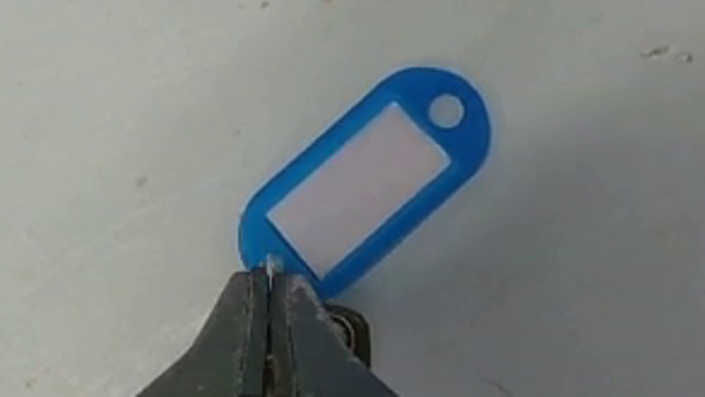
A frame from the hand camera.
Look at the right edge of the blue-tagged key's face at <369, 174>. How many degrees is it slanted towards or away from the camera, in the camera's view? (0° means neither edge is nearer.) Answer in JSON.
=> {"direction": "towards", "degrees": 3}
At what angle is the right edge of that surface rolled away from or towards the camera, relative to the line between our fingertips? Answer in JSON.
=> {"direction": "towards", "degrees": 8}
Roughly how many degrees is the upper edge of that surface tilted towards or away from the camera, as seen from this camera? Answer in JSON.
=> {"direction": "away", "degrees": 6}
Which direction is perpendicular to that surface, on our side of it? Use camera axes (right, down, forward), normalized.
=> (-0.07, -0.09, -0.99)
